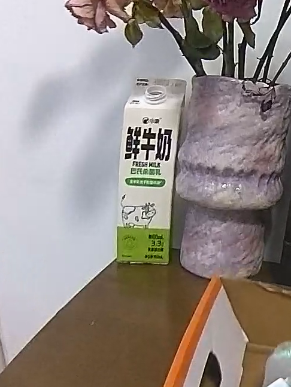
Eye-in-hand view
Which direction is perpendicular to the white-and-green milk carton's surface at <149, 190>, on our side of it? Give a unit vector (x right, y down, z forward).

x=-0.15, y=0.22, z=-0.96

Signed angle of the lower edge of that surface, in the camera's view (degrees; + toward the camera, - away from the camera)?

-12

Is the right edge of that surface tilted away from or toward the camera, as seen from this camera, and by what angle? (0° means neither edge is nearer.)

toward by 9 deg

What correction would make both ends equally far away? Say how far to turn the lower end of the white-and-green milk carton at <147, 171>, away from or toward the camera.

turn it toward the camera by 10 deg

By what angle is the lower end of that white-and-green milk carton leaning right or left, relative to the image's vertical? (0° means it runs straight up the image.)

left by 3 deg

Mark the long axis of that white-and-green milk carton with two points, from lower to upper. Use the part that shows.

<145, 265> and <156, 77>

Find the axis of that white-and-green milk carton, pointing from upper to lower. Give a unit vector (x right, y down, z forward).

x=-0.02, y=0.98, z=0.21

